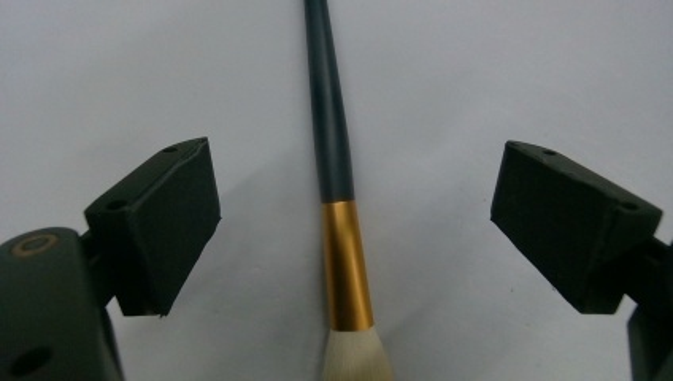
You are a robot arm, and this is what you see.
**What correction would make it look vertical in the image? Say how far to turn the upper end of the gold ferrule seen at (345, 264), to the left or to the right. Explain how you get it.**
Ends: upper (337, 202); lower (353, 330)
Result: Turn it 7 deg to the right.

